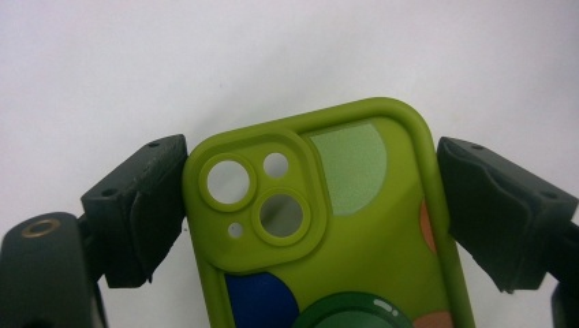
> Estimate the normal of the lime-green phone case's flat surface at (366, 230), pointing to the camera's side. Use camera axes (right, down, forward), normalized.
[-0.01, -0.02, -1.00]
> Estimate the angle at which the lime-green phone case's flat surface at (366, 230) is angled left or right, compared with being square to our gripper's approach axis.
1 degree left
